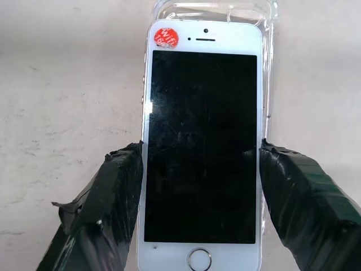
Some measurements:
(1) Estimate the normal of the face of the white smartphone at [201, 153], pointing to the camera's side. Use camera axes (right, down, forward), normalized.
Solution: x=0.00, y=-0.09, z=-1.00
